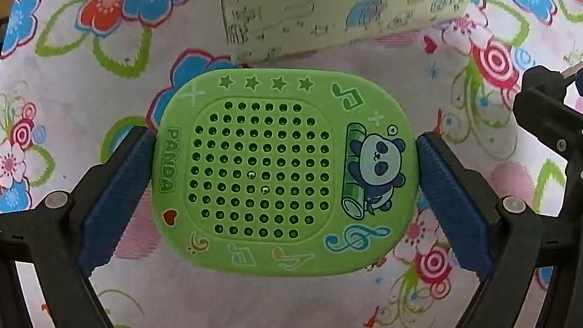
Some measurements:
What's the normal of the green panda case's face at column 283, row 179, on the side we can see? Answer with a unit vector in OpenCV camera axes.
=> [0.01, -0.13, -0.99]
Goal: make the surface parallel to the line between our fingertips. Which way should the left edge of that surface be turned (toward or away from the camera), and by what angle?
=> turn it 1 deg toward the camera
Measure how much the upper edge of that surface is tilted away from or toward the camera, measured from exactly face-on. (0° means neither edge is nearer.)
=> 5 deg away from the camera
